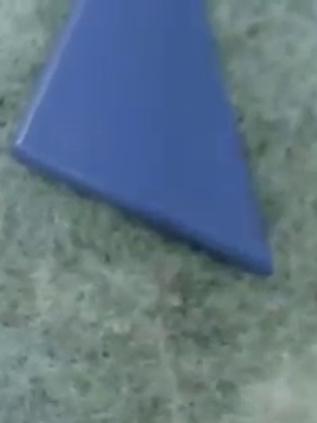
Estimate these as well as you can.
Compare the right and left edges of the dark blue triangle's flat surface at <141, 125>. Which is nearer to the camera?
Left.

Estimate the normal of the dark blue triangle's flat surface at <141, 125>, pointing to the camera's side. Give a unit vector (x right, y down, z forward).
(0.26, 0.00, -0.97)

